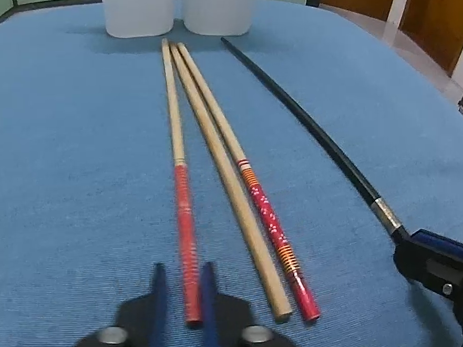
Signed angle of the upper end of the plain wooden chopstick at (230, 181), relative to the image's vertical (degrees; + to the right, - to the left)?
-23

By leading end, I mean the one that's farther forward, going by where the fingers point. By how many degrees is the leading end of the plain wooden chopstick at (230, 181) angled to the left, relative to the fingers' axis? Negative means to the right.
15

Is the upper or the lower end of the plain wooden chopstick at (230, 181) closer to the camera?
Lower

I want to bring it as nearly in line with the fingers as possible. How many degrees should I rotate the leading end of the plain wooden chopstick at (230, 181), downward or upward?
Turn it 35 degrees down

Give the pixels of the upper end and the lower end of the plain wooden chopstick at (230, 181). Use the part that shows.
(170, 46) and (285, 319)

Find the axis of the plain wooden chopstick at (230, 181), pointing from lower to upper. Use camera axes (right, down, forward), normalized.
[-0.31, -0.72, 0.62]

